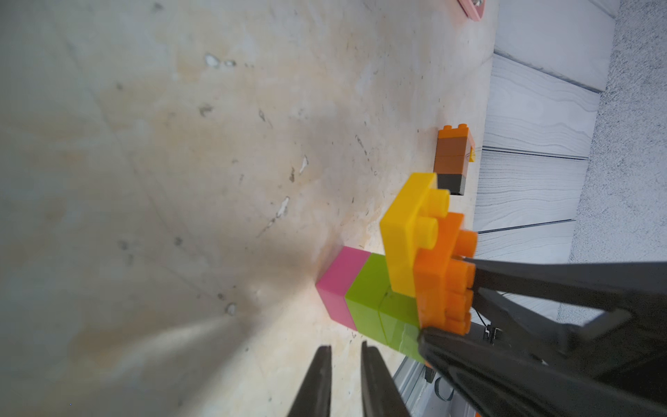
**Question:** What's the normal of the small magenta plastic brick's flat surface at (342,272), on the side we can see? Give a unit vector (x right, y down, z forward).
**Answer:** [-0.30, -0.77, -0.56]

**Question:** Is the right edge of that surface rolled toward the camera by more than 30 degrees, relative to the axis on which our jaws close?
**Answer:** No

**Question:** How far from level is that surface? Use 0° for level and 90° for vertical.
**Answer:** 89 degrees

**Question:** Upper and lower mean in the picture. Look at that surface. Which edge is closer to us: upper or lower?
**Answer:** Lower

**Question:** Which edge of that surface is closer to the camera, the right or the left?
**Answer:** Right

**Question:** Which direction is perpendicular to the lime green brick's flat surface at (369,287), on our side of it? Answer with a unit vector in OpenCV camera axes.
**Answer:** [-0.30, -0.77, -0.56]

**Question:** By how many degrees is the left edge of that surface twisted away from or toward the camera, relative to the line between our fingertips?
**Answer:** 16 degrees away

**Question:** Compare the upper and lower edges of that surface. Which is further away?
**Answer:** Upper

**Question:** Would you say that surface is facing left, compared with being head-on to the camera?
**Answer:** Yes

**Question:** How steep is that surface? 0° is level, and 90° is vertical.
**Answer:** 89 degrees

